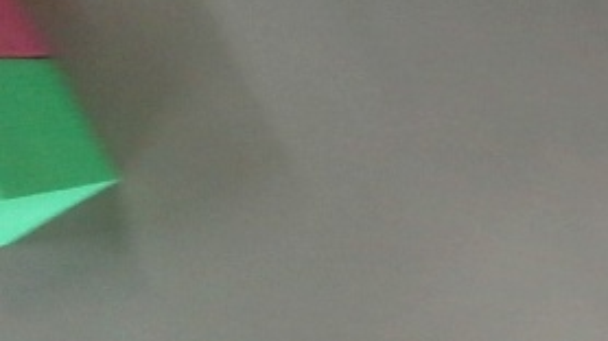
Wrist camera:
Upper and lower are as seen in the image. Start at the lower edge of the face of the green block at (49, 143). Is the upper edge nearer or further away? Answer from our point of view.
Further away
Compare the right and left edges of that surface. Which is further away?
Right
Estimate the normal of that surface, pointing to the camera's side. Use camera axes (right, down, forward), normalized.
(0.75, -0.41, -0.52)
